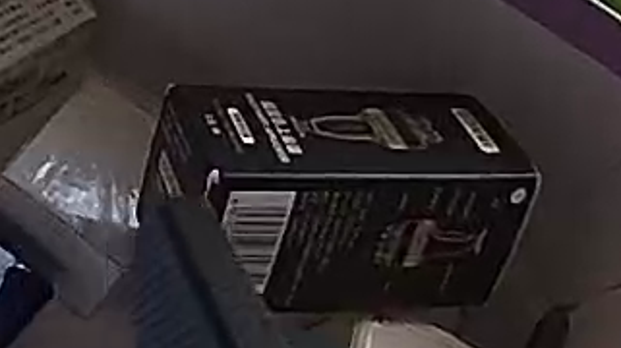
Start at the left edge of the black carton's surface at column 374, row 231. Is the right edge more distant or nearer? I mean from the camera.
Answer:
More distant
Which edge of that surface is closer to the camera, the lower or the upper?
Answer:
Upper
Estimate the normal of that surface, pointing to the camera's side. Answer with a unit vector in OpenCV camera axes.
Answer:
(0.34, 0.52, -0.78)
